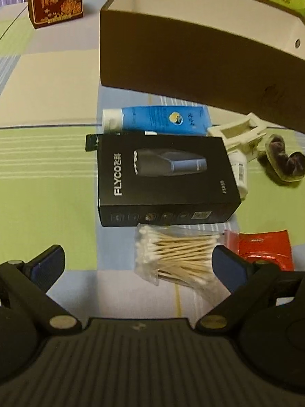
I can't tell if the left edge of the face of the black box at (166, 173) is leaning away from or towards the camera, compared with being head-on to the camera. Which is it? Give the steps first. Normal (right, down, forward): [0.13, -0.45, -0.88]
Result: Towards.
